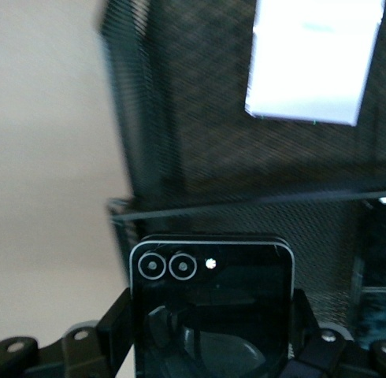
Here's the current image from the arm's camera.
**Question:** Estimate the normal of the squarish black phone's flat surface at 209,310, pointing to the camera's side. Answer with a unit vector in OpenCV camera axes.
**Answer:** [-0.12, 0.10, -0.99]

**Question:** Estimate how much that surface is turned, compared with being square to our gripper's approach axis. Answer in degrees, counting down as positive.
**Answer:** -1

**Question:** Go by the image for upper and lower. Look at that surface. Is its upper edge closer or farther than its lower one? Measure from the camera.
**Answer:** closer

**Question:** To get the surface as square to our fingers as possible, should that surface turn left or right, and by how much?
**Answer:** turn it left by 1 degree

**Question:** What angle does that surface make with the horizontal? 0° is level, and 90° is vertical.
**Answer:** 14 degrees

